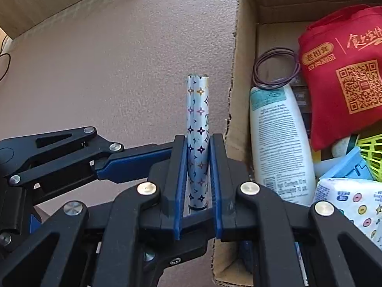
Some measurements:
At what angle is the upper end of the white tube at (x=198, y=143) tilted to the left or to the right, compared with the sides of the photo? 1° to the left.
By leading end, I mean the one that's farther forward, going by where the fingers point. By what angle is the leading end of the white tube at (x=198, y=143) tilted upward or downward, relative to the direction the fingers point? 67° upward.
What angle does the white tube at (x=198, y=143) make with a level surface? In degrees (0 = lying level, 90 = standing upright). 18°.
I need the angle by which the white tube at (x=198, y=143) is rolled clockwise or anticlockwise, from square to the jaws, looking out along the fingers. 1° anticlockwise.
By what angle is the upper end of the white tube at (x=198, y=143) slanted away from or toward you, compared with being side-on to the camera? 8° toward me.
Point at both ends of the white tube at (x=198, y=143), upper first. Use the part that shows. (x=197, y=74) and (x=199, y=212)
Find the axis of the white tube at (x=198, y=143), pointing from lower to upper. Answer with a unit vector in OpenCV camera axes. (-0.01, -0.99, -0.12)
